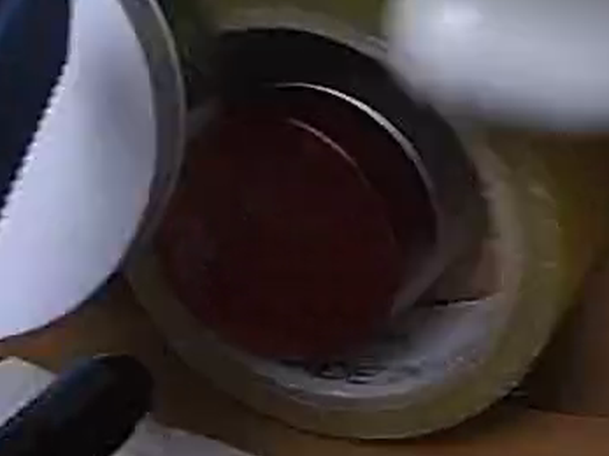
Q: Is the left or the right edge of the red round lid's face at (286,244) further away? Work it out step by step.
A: Normal (right, down, forward): [-0.45, 0.44, -0.78]
Result: Left.
